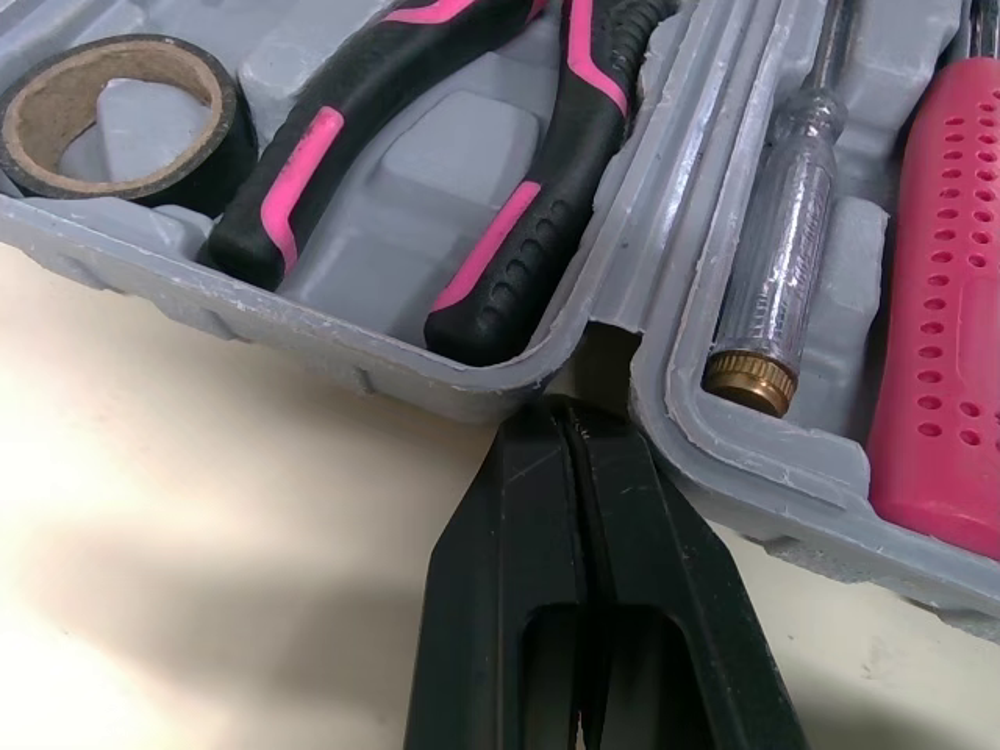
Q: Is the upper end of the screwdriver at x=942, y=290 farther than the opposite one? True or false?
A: True.
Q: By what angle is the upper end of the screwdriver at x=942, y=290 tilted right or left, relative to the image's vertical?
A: Right by 5°.
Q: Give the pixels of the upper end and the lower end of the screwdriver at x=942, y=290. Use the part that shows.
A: x=965, y=2 and x=922, y=545
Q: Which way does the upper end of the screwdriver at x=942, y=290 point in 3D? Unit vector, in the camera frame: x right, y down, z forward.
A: (0.38, -0.81, 0.44)
